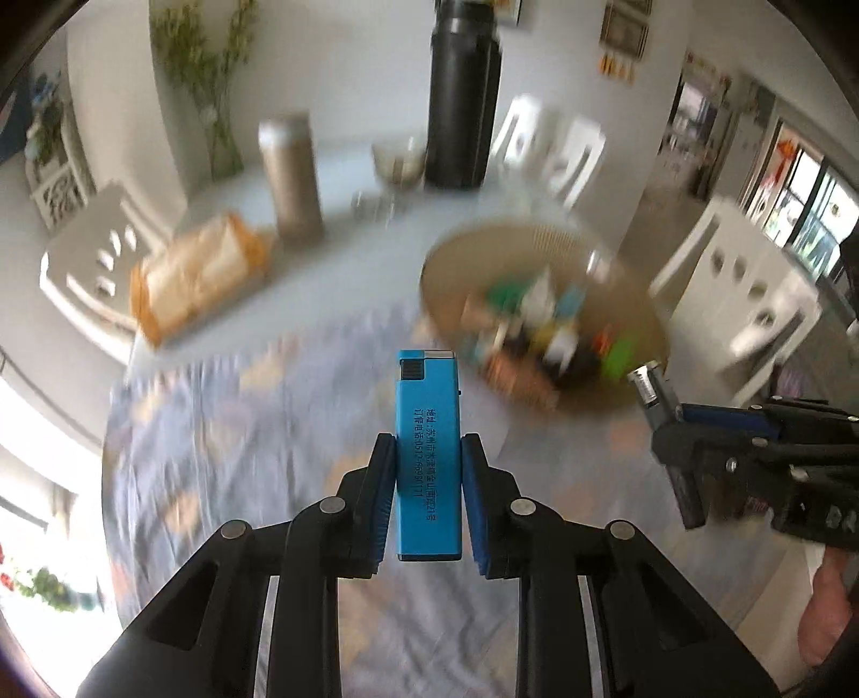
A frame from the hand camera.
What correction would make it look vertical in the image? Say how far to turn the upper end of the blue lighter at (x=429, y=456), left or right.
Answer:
Turn it right by 2°
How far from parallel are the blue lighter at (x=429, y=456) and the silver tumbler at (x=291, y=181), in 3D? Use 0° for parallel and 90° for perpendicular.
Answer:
79°
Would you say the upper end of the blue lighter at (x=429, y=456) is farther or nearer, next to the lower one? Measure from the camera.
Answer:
Farther
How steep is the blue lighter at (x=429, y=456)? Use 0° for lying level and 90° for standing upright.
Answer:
11°
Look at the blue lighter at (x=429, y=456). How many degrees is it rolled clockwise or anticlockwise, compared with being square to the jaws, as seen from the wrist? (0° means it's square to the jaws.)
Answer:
Anticlockwise by 2°
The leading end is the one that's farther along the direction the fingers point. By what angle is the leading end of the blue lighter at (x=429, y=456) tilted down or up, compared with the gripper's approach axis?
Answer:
Up by 49°
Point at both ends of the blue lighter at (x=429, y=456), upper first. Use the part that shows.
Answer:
(x=426, y=349) and (x=432, y=561)
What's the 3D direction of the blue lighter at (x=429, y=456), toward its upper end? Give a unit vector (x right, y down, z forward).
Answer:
x=-0.03, y=-0.89, z=0.45
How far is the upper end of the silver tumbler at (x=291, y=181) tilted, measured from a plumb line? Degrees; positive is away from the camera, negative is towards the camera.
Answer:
0
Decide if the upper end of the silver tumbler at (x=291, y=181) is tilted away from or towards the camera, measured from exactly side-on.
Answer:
Towards the camera
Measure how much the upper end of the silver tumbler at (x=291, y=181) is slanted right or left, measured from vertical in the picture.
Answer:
Left by 8°
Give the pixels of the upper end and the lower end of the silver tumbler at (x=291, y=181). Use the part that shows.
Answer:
(x=284, y=115) and (x=301, y=247)
